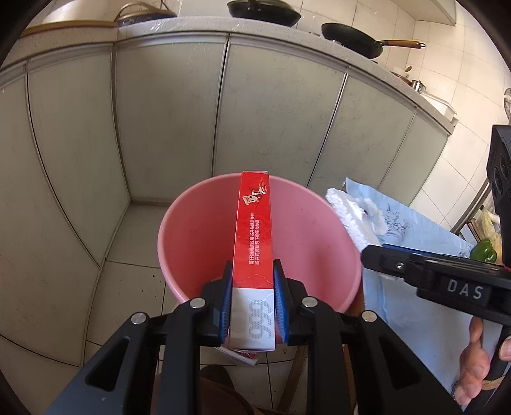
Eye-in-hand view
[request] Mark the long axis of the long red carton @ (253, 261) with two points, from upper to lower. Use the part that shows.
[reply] (253, 171) and (253, 351)
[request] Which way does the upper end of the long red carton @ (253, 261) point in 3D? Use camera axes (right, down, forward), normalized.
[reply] [-0.01, -0.75, 0.66]
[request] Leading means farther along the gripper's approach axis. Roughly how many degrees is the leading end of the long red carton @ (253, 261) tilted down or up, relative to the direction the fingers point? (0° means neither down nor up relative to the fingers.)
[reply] up by 36°
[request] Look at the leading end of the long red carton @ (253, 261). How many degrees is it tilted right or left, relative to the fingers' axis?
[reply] 0°
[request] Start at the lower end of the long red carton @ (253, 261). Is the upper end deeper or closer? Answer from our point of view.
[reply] deeper
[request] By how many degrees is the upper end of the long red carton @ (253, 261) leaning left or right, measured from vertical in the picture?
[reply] 0°
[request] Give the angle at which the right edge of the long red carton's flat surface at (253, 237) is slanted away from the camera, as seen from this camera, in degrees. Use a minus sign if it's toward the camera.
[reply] 5
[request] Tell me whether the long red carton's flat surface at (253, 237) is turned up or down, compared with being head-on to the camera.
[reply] up
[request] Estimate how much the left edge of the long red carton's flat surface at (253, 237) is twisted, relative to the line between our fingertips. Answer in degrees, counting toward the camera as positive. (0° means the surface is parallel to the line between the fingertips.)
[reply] 3
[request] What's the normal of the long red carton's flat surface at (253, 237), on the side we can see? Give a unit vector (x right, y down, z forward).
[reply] [0.08, -0.67, -0.74]
